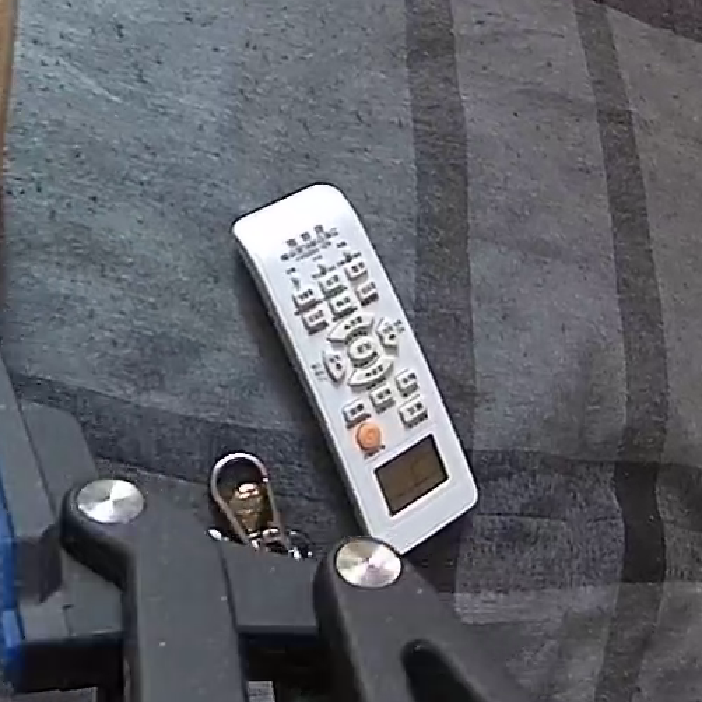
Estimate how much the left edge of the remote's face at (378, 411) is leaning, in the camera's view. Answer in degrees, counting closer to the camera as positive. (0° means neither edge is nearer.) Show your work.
Normal (right, down, forward): x=0.45, y=-0.21, z=-0.87
Result: 29
